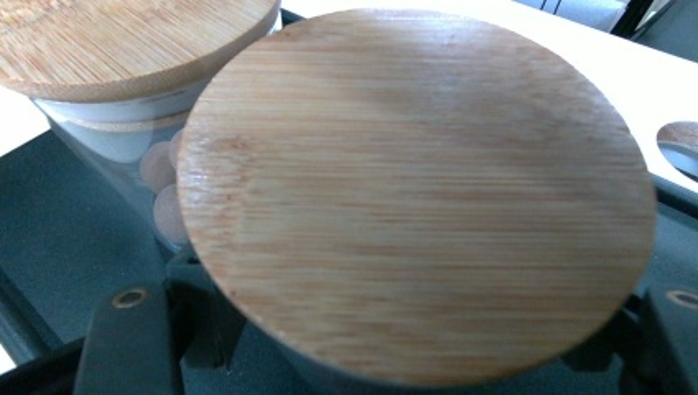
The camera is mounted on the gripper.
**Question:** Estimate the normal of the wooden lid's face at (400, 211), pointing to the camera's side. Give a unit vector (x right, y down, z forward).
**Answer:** [0.01, -0.53, -0.85]

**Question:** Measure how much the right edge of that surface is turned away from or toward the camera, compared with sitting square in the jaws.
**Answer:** 0 degrees

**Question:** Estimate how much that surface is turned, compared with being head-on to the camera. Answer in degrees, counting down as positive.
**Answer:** -30

